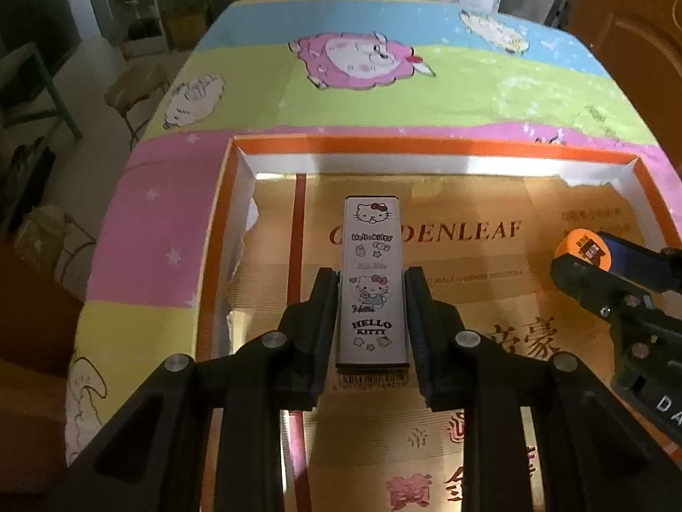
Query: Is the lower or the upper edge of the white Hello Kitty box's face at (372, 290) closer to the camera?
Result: lower
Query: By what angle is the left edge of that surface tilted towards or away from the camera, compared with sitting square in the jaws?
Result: 0 deg
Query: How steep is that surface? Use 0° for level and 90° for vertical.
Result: 7 deg
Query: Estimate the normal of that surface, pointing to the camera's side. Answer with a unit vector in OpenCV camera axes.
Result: x=-0.07, y=-0.51, z=-0.86
